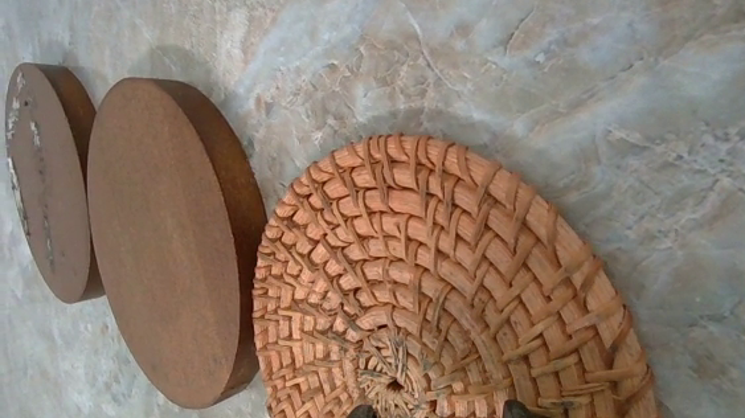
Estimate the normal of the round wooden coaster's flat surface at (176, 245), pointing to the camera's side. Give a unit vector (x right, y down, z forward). x=-0.70, y=0.13, z=-0.70
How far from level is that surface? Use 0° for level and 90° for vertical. 1°
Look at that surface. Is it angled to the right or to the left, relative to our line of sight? to the left
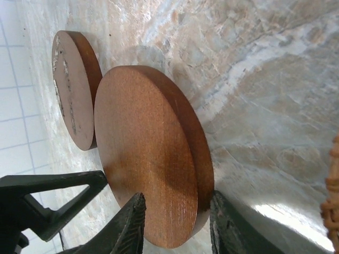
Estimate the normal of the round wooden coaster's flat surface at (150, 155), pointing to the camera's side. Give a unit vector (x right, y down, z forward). x=-0.75, y=0.23, z=-0.63
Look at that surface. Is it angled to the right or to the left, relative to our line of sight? to the left
